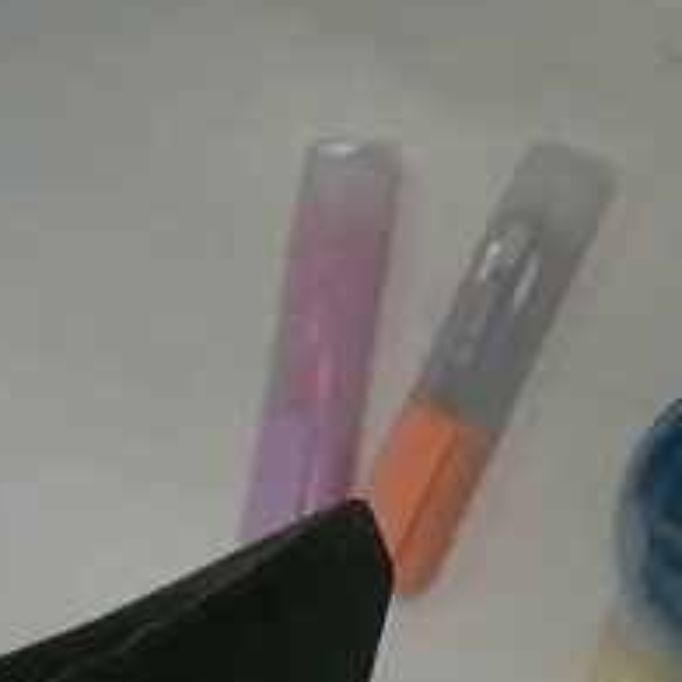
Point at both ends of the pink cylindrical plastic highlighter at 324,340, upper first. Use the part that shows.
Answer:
356,139 and 292,543
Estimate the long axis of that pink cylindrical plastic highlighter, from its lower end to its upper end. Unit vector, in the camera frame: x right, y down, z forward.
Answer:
(0.15, -0.97, 0.19)
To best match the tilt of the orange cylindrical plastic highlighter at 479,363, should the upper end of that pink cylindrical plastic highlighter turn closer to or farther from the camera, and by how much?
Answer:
Turn it 5° closer to the camera
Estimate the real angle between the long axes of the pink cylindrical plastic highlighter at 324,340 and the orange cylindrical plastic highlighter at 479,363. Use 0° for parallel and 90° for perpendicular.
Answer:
18°
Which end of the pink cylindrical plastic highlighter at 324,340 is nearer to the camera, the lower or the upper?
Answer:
The lower end
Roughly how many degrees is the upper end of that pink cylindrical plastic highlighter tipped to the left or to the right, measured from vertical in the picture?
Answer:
9° to the right
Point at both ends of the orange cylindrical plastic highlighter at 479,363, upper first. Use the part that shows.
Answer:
580,151 and 375,580
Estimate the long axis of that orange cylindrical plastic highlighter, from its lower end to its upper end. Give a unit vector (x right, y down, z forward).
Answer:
(0.43, -0.90, 0.11)
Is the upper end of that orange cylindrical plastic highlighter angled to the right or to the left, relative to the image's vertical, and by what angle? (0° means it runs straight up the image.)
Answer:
26° to the right
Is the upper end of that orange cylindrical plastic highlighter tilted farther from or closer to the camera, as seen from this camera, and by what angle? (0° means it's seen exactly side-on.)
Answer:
8° farther from the camera
